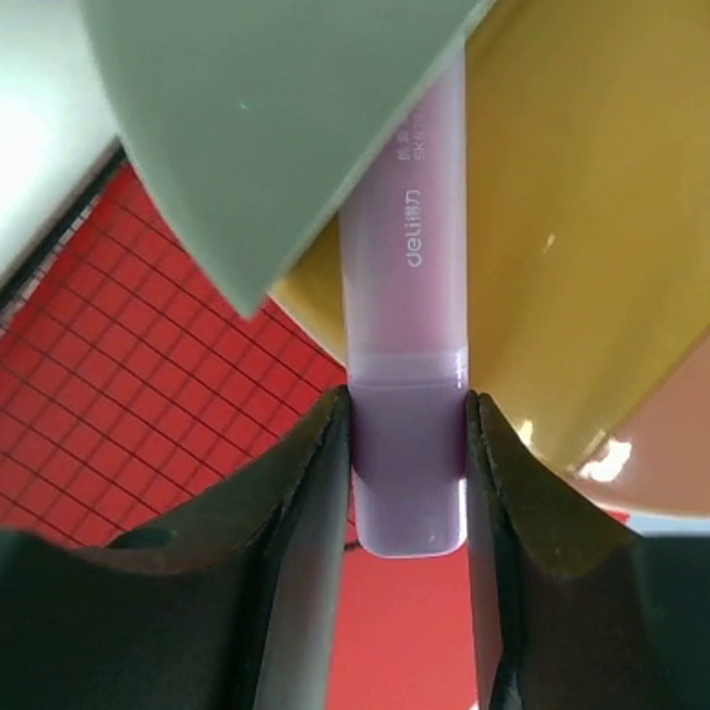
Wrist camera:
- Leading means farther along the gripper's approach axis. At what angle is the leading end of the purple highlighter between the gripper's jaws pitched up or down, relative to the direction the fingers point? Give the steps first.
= Ends: upper x=424, y=52; lower x=399, y=557
Axis, lower to upper (right, down, forward): (0.03, -0.97, -0.24)
Fingers: (0.08, -0.80, 0.59)
Result: Up by 50°
